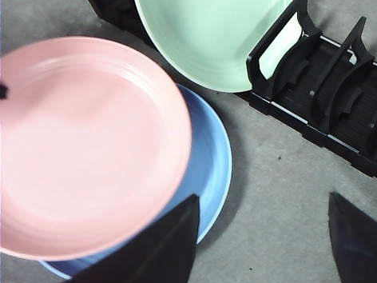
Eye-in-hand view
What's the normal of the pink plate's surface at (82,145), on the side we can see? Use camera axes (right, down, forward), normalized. x=-0.04, y=-0.22, z=-0.97
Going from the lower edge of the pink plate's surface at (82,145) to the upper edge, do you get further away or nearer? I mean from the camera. further away
